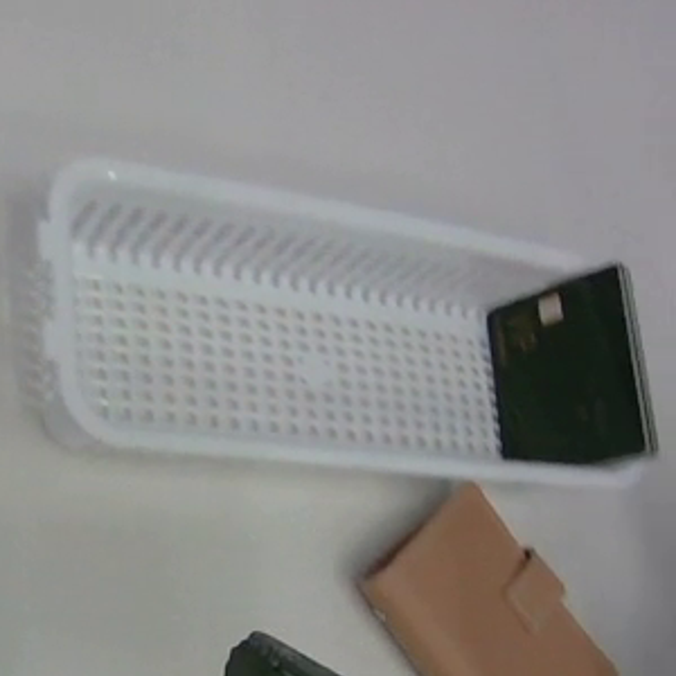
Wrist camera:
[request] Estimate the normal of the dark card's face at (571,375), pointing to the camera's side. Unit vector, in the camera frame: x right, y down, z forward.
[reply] x=-0.55, y=-0.28, z=-0.79
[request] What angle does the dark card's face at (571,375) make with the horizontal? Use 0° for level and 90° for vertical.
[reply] 73°
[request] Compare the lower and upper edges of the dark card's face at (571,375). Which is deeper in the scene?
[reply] The upper edge
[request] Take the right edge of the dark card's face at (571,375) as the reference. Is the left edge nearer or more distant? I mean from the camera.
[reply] More distant
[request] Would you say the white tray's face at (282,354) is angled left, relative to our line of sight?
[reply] No
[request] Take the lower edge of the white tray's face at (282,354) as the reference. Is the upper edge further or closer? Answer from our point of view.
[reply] Further
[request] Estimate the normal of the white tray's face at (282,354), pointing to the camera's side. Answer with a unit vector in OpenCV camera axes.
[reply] x=0.64, y=-0.37, z=-0.68
